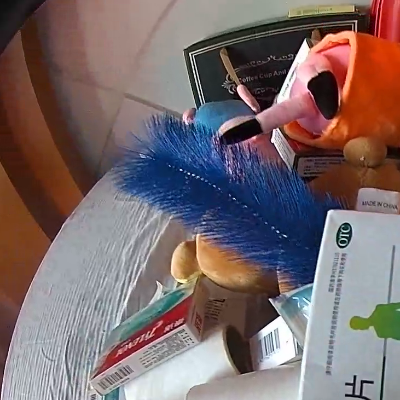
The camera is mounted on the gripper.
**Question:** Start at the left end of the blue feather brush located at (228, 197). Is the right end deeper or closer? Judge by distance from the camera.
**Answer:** Closer

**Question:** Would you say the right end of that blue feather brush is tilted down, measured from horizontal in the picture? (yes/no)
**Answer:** Yes

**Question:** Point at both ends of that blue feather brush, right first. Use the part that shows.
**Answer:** (326, 259) and (132, 140)

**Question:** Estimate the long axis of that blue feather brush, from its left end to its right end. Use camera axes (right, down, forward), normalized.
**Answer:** (0.68, 0.44, -0.59)

